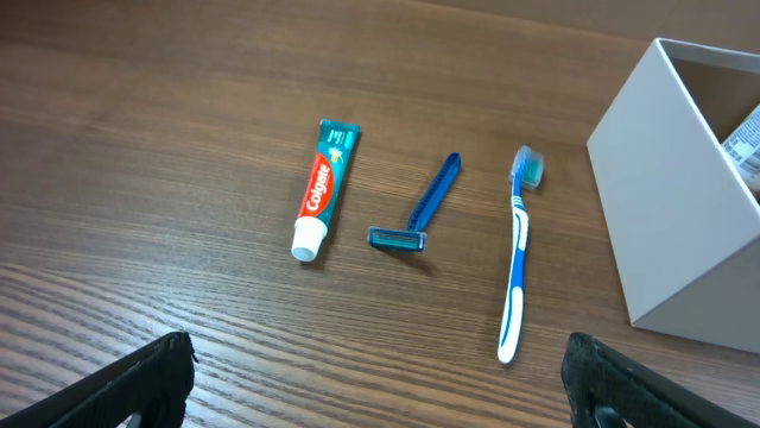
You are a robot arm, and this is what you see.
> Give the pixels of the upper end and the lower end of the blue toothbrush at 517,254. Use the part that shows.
525,146 and 508,365
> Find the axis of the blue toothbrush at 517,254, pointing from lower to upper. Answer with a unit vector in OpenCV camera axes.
(0.29, -0.71, 0.64)
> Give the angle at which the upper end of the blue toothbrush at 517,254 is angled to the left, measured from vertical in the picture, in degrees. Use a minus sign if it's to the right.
-4
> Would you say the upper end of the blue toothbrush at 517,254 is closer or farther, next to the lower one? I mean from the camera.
Farther
